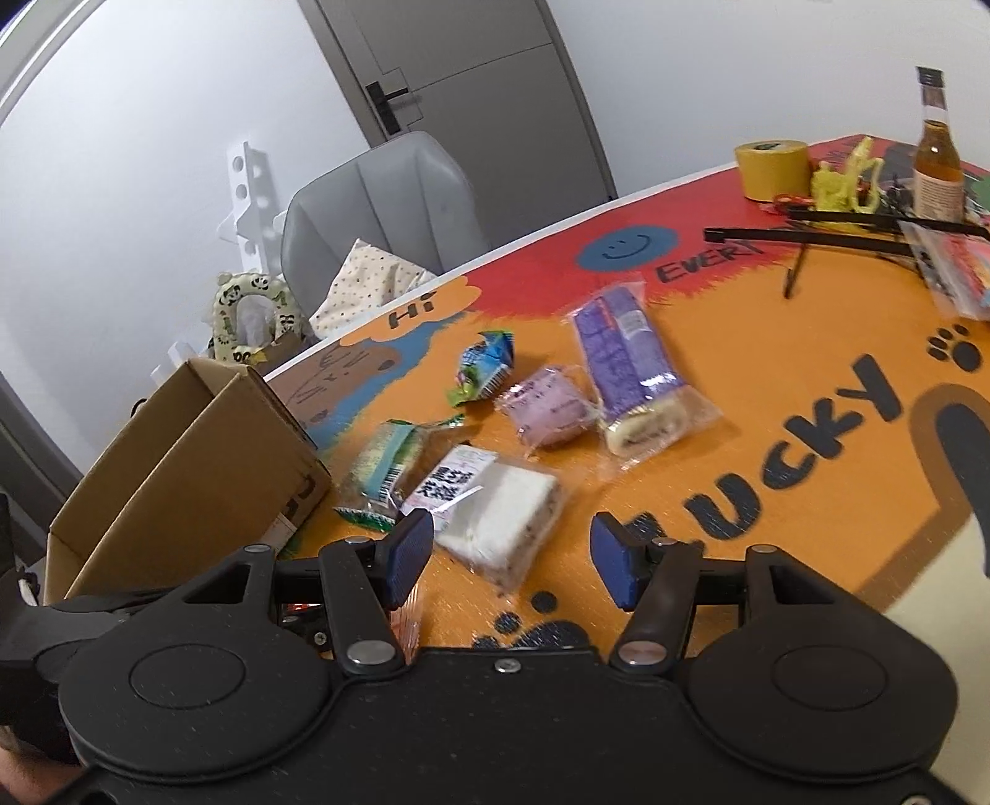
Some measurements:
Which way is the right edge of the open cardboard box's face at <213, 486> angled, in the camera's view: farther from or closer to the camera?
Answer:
Farther from the camera.
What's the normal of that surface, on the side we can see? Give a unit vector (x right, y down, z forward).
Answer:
(0.73, 0.05, -0.68)
